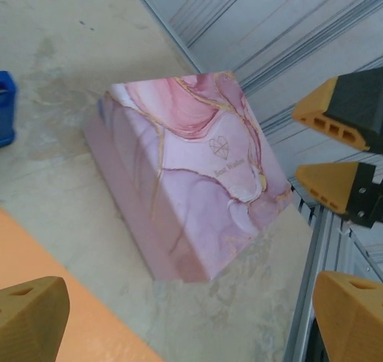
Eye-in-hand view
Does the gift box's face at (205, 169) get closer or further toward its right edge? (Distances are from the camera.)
further
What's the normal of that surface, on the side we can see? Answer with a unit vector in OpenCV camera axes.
[0.64, -0.31, -0.70]
